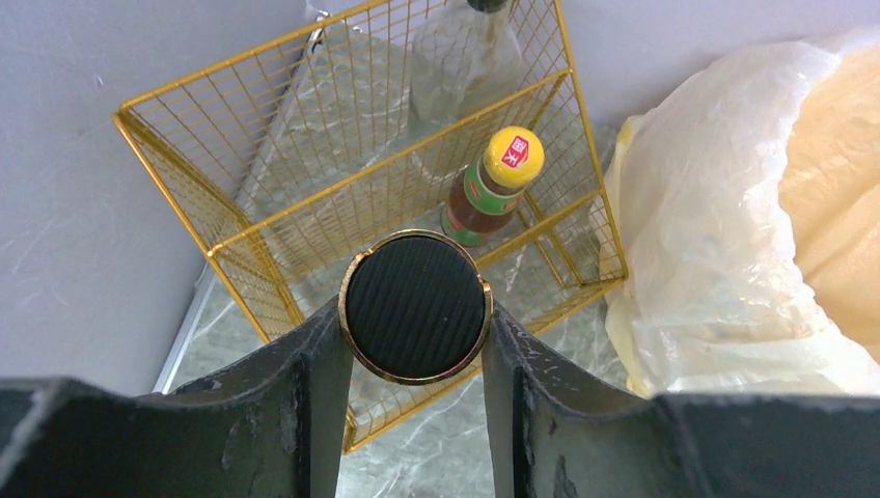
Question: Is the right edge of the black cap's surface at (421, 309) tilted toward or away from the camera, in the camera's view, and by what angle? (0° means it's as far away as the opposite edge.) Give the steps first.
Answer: Normal (right, down, forward): [0.05, -0.16, -0.99]
Result: away from the camera by 1 deg

